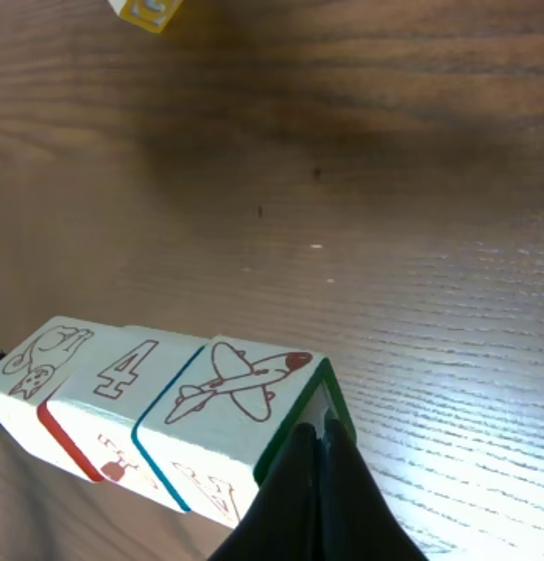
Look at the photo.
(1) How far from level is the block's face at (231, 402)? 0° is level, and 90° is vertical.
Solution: 57 degrees
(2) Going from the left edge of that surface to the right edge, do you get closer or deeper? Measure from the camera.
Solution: closer
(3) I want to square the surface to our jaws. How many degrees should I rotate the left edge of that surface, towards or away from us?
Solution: turn it towards us by 13 degrees
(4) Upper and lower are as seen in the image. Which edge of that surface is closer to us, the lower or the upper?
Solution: lower
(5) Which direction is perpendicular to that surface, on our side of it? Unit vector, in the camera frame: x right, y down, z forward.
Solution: x=-0.25, y=-0.79, z=-0.55
